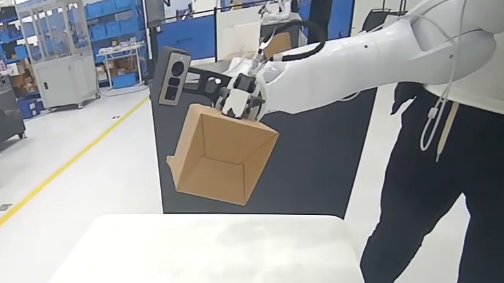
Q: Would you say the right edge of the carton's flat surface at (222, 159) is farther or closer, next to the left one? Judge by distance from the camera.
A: farther
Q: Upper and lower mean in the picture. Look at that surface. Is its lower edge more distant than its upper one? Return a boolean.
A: true
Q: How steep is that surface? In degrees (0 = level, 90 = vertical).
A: 89°
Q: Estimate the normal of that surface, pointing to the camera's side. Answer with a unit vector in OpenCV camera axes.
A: x=0.34, y=0.26, z=-0.90
